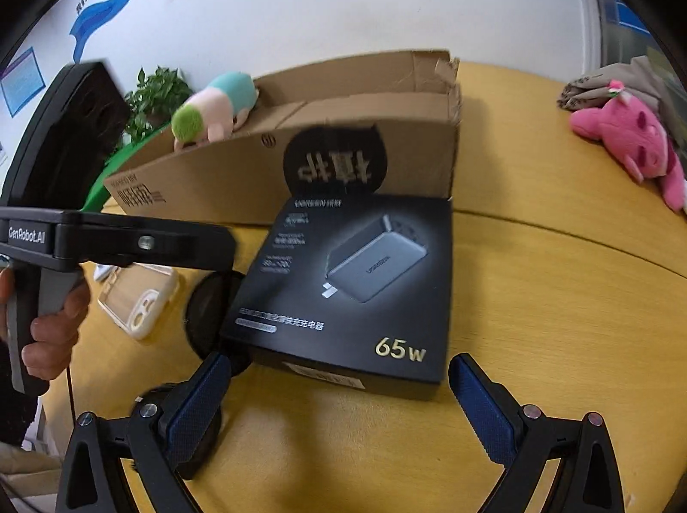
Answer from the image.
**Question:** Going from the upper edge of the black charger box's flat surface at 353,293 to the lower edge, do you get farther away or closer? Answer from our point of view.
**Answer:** Closer.

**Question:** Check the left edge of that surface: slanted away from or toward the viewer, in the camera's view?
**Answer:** Away.

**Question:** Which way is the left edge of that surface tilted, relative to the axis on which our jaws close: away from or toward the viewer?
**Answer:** Away.

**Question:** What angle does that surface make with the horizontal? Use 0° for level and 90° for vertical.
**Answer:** 3°.

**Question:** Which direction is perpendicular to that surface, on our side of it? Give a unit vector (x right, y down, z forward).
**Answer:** x=-0.19, y=-0.60, z=-0.78

